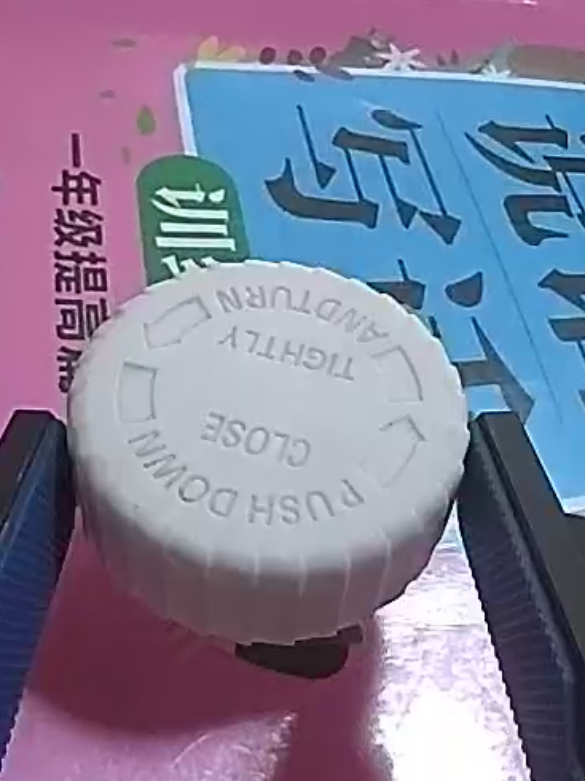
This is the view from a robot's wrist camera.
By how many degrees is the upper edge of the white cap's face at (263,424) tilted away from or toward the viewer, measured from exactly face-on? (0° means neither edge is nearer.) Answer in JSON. {"direction": "away", "degrees": 31}
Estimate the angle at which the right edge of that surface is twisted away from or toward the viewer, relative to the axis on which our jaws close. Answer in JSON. {"direction": "away", "degrees": 3}
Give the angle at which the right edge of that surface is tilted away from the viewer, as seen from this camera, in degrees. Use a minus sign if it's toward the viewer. 4
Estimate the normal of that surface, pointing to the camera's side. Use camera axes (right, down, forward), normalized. x=0.08, y=-0.55, z=-0.83
